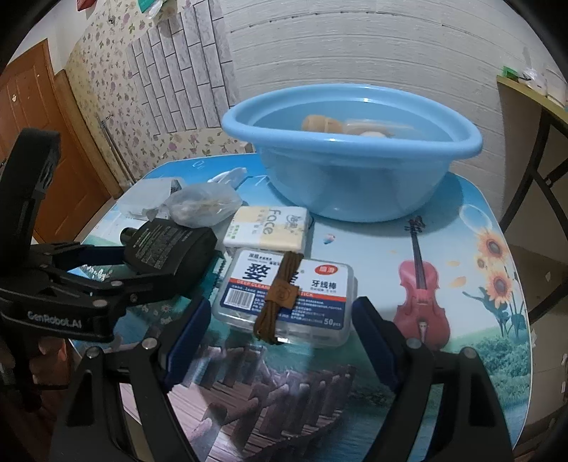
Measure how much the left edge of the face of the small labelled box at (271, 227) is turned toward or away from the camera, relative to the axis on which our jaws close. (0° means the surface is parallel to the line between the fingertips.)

7 deg away

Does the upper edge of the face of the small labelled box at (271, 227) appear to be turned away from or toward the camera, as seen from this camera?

Away

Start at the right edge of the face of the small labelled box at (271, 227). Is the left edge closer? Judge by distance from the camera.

No

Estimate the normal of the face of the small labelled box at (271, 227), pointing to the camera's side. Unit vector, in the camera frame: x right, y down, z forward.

x=-0.10, y=-0.68, z=-0.72

